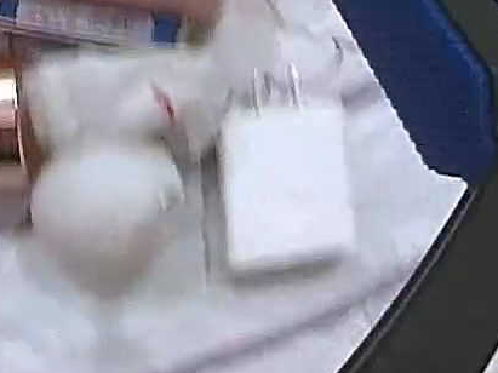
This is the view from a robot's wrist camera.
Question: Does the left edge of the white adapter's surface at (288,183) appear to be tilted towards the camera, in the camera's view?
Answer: Yes.

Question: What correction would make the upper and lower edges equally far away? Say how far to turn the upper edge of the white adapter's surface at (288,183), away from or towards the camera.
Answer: Turn it towards the camera by 4 degrees.

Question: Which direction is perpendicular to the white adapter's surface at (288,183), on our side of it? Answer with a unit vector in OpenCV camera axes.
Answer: (0.11, -0.07, -0.99)

